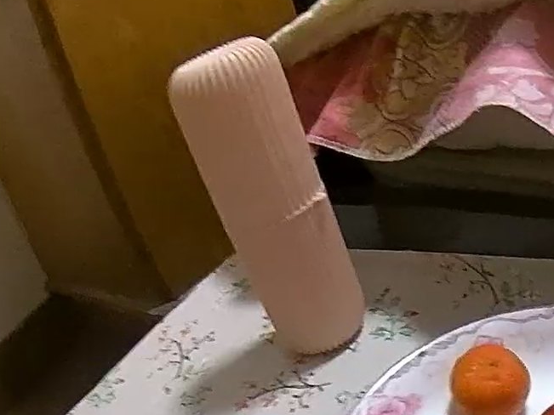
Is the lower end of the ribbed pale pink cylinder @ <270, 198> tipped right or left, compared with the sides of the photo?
right

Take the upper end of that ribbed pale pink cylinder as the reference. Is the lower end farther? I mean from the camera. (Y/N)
Y

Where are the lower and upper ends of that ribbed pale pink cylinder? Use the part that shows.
<335, 347> and <210, 50>

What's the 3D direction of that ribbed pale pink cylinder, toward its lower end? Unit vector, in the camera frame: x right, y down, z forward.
[0.37, 0.85, 0.37]

